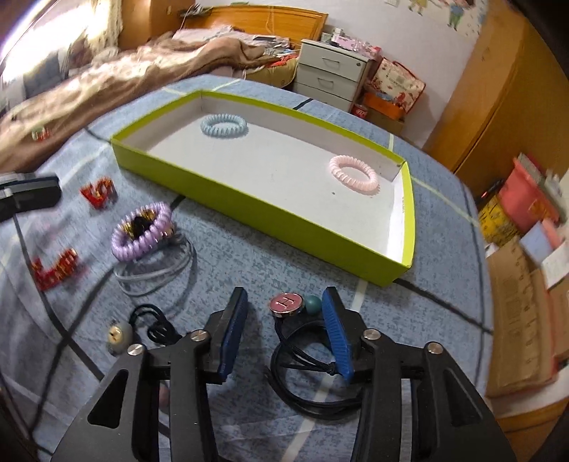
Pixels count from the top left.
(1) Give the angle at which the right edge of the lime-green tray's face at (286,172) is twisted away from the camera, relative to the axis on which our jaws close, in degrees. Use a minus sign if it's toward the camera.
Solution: 10
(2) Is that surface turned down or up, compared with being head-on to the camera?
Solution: up
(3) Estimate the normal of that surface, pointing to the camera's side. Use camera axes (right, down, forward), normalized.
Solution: (0.18, -0.57, -0.80)
